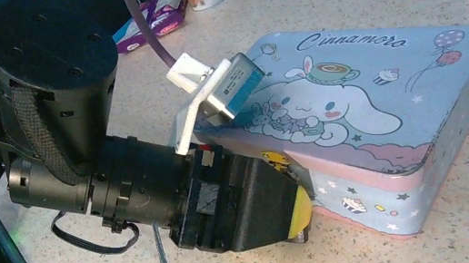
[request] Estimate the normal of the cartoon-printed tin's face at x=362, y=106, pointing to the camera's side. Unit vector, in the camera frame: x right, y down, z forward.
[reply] [-0.36, -0.68, -0.64]
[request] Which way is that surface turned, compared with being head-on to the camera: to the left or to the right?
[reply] left
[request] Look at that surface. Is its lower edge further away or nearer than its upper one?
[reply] nearer
